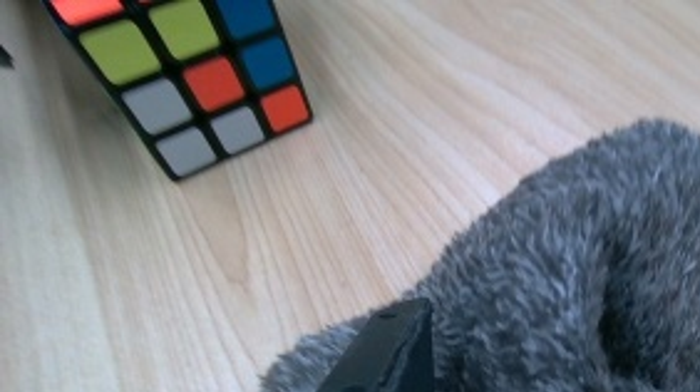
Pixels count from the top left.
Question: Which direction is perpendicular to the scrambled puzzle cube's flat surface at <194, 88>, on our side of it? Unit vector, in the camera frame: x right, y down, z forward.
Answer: x=0.44, y=0.50, z=-0.75

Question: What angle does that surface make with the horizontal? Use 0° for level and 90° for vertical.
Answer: 85°.

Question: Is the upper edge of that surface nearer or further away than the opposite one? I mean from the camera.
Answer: Nearer.

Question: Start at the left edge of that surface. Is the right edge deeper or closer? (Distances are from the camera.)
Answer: Deeper.

